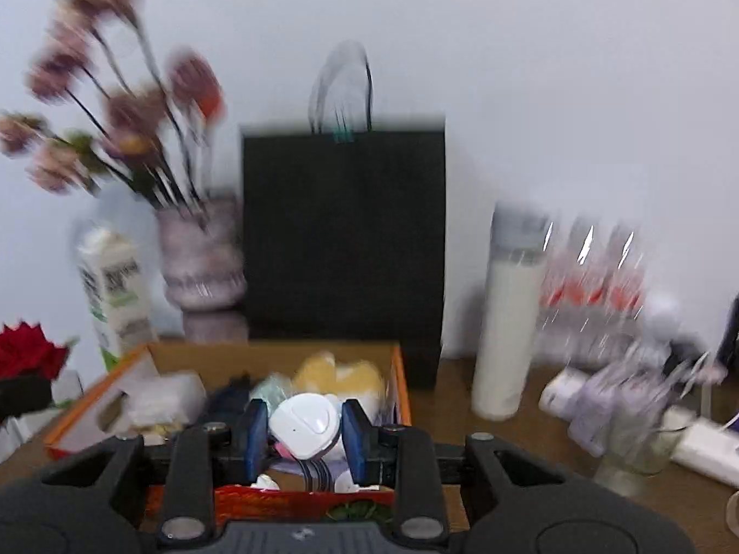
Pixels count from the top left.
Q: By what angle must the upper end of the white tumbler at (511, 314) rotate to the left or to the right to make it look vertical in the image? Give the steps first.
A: Ends: upper (522, 206); lower (491, 421)
Result: Turn it 8° left
